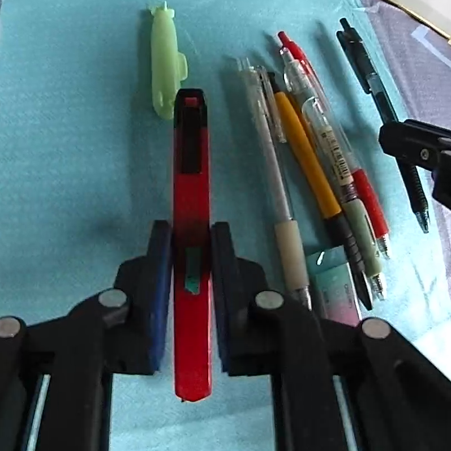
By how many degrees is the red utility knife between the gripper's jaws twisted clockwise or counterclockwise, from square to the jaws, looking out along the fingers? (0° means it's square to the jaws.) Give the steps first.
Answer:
Ends: upper x=190, y=89; lower x=194, y=400
Axis, lower to upper (right, down, forward): (-0.04, -0.97, 0.22)
Fingers: (-0.09, -0.48, 0.87)
Result: CCW by 1 deg.
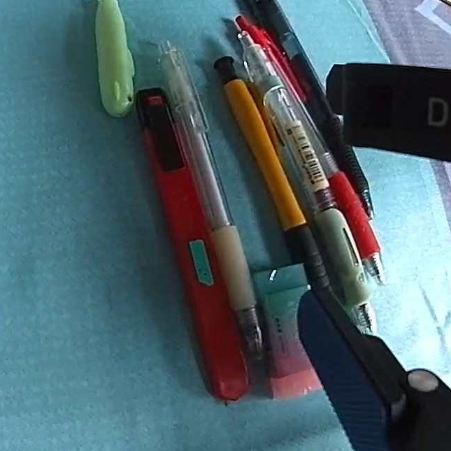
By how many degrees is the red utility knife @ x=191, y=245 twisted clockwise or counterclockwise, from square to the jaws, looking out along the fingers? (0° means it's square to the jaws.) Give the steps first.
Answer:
Ends: upper x=148, y=88; lower x=233, y=401
Axis, lower to upper (right, down, forward): (-0.28, -0.95, 0.14)
Fingers: (-0.17, -0.37, 0.91)
Result: CCW by 17 deg.
